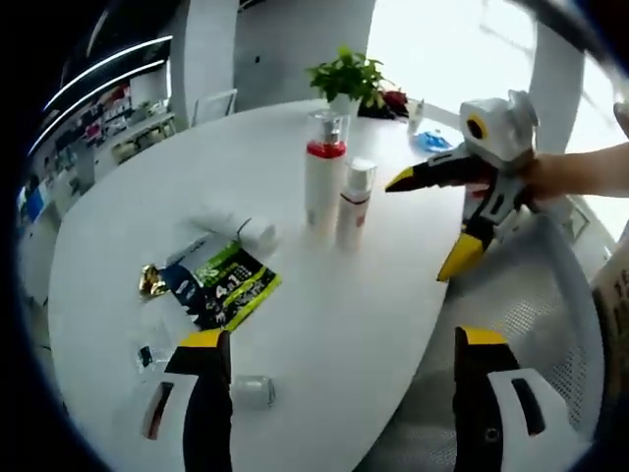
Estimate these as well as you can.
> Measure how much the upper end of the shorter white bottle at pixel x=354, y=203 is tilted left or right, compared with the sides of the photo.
12 degrees right
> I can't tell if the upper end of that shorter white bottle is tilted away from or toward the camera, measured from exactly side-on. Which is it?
toward
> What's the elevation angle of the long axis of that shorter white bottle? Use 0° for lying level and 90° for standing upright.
86 degrees
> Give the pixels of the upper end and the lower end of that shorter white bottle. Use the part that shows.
x=363, y=158 and x=345, y=248
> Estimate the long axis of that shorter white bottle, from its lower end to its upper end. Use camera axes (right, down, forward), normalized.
[0.06, -0.75, -0.66]
